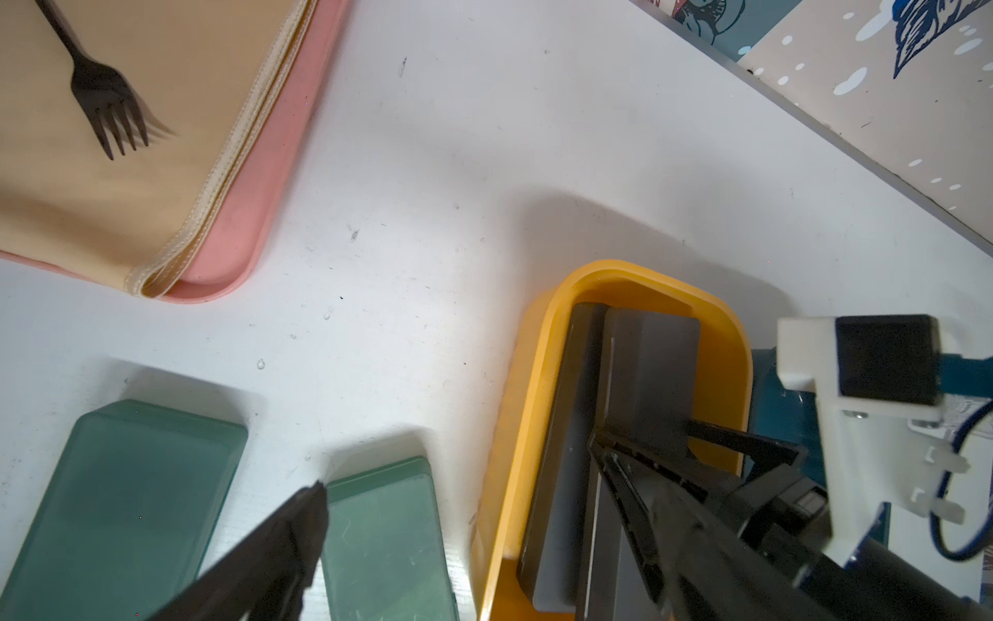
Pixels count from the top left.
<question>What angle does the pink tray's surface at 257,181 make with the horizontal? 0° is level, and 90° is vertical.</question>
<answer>0 degrees</answer>
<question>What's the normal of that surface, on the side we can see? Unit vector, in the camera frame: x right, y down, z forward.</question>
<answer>x=0.32, y=-0.03, z=-0.95</answer>
